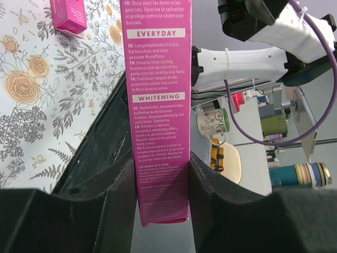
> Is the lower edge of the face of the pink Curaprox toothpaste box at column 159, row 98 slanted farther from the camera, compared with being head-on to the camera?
yes
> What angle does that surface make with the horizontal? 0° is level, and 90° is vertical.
63 degrees
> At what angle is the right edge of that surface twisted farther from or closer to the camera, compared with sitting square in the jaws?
7 degrees farther
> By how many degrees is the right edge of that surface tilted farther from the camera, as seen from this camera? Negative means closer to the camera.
6
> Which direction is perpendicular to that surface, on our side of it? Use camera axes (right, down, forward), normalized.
[0.14, 0.33, -0.93]
